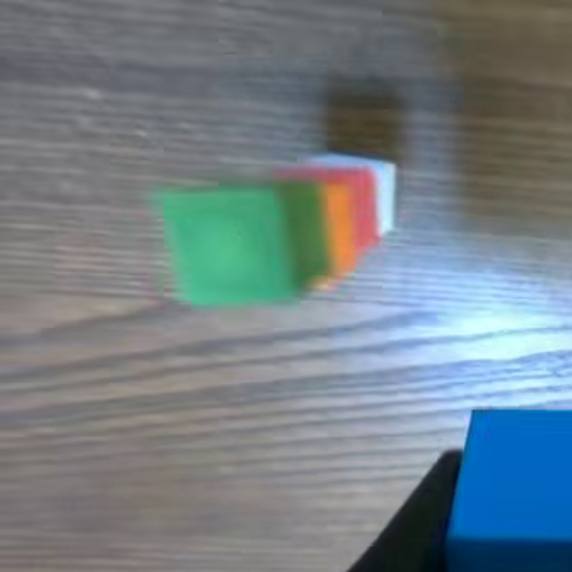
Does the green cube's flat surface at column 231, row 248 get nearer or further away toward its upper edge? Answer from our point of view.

nearer

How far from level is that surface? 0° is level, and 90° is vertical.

4 degrees

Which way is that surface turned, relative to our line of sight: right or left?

left

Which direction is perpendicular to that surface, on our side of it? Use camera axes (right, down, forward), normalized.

x=-0.31, y=0.27, z=-0.91

